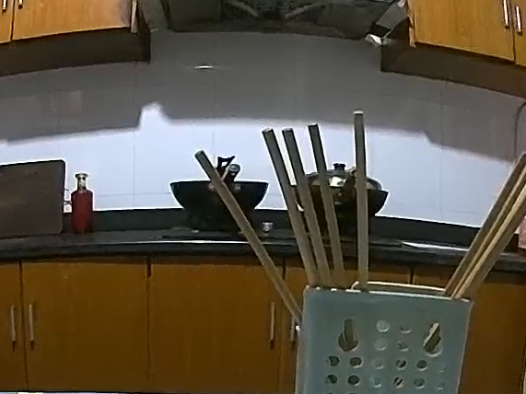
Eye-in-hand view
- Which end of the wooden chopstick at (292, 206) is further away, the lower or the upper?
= the lower end
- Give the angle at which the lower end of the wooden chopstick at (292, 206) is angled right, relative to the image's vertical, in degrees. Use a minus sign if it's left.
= 17
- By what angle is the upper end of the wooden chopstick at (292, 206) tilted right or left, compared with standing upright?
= 19 degrees left
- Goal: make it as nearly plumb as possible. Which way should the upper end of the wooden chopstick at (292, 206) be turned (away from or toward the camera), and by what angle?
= turn it 23 degrees away from the camera
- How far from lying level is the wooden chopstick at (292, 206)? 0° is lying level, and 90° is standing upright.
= 61 degrees
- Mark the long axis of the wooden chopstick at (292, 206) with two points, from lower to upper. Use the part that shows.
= (315, 286) and (267, 128)
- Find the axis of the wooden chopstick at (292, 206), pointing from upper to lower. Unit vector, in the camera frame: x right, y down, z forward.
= [0.28, 0.90, 0.32]
